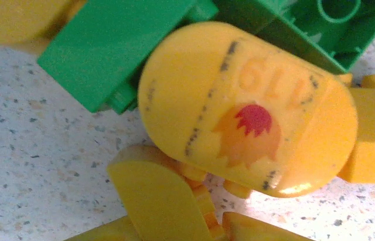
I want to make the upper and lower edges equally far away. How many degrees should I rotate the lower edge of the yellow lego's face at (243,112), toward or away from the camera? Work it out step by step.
Normal (right, down, forward): x=0.04, y=0.11, z=-0.99
Result: Turn it toward the camera by 5°.
